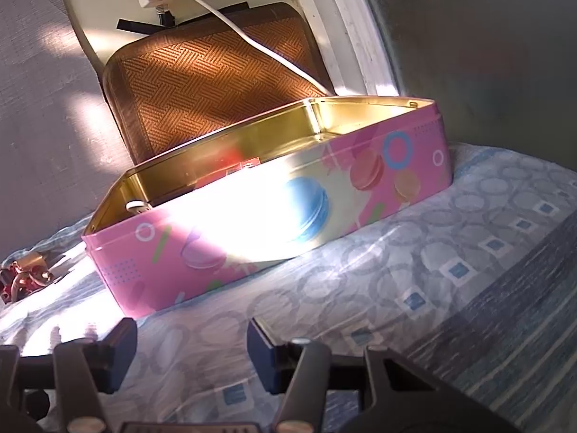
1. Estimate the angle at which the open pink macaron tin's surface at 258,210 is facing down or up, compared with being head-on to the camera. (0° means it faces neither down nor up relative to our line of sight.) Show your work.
Normal (right, down, forward): [0.31, 0.28, -0.91]
Result: 16° down
